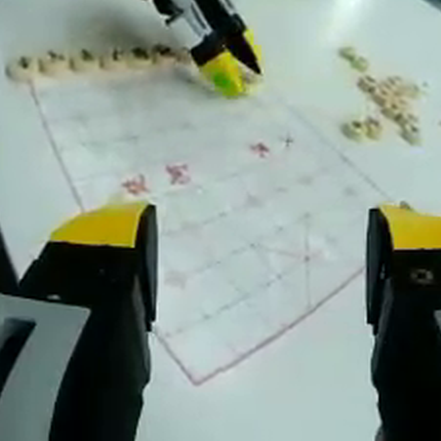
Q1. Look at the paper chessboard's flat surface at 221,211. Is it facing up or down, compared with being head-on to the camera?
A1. up

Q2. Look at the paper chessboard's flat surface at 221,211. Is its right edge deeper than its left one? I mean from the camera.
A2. yes

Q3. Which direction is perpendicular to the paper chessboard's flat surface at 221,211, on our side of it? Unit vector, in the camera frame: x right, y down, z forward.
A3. [0.29, -0.56, -0.77]

